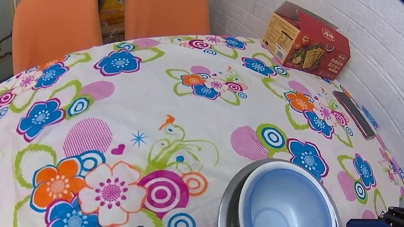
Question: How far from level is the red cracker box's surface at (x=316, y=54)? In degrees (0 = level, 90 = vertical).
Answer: 89°

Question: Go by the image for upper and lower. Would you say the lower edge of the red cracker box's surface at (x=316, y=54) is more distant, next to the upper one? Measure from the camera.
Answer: Yep

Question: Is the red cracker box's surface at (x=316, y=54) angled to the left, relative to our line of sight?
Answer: Nope

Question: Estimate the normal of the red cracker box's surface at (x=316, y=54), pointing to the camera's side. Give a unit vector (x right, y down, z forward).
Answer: [0.24, 0.70, -0.67]

